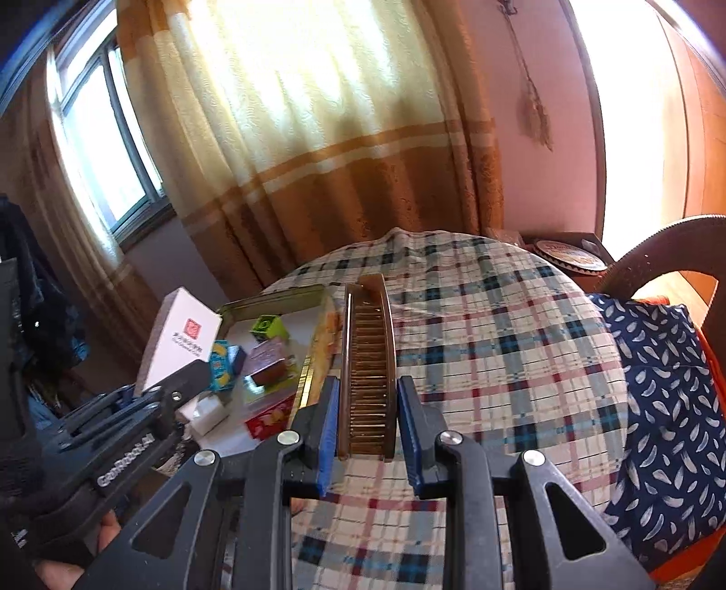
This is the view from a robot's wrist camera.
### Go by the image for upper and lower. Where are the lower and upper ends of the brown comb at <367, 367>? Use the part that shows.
<366, 459> and <368, 274>

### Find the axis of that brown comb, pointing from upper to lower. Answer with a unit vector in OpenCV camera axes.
(-0.02, 0.78, -0.62)

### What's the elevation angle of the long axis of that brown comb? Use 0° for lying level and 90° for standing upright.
17°

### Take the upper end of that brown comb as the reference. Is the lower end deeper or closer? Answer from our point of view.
Closer

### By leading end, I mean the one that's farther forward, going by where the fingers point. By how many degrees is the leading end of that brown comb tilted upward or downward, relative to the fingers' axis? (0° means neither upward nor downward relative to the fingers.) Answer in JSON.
{"direction": "up", "degrees": 41}

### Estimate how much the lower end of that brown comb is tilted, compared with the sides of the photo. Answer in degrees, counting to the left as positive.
0

